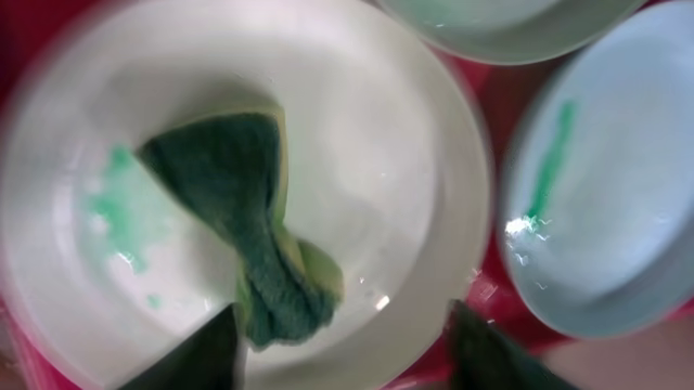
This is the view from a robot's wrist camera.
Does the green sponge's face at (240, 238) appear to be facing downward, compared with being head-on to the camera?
yes

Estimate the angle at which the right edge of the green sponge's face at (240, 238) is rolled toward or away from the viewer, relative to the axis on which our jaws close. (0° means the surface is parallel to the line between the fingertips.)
15 degrees away

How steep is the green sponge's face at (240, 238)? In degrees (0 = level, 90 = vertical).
2 degrees

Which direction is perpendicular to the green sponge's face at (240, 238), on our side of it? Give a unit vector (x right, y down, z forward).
[0.25, 0.26, -0.93]

